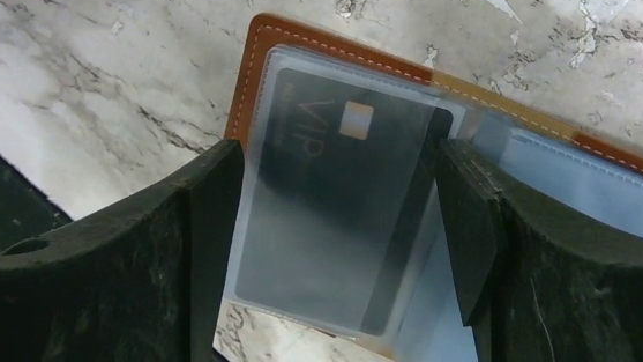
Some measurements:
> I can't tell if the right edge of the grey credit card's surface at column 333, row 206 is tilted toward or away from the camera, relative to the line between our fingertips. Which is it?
toward
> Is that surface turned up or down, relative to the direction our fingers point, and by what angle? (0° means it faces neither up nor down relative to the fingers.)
up by 35 degrees
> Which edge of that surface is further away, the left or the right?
left
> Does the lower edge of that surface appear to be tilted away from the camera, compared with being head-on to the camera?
yes
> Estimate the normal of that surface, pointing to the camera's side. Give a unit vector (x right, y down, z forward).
[-0.25, 0.43, -0.87]
